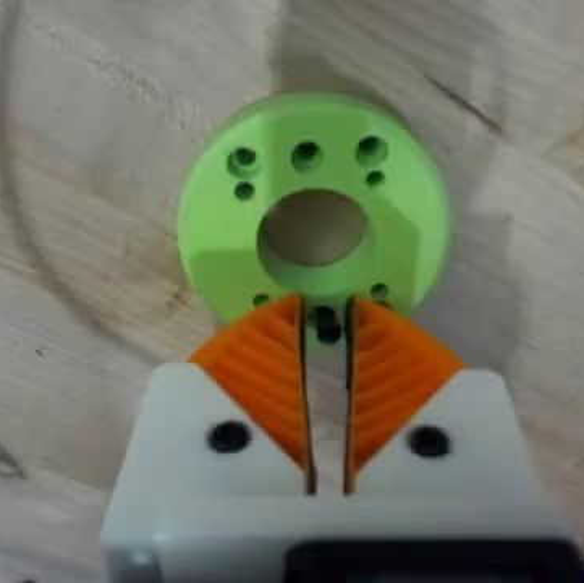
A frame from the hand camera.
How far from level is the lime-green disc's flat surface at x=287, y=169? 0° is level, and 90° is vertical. 0 deg
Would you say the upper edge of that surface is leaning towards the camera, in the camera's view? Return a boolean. true
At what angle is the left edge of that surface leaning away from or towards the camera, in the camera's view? away by 1 deg
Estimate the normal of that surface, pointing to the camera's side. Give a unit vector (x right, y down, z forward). x=0.00, y=0.51, z=-0.86
